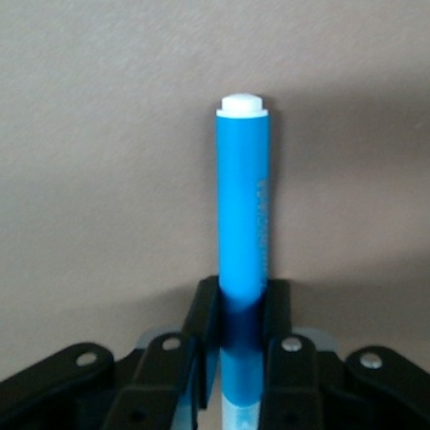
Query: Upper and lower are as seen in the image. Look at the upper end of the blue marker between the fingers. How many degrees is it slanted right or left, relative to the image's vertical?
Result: 0°.
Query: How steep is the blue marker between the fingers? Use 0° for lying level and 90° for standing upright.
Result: 2°.
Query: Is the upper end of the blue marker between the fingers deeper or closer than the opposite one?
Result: Closer.
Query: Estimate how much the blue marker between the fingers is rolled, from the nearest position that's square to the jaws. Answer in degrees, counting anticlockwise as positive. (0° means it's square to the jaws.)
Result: -2
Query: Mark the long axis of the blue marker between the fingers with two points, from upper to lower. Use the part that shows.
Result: (243, 94) and (241, 429)
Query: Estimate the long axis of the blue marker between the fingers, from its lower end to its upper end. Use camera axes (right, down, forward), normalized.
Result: [-0.01, -0.95, -0.32]
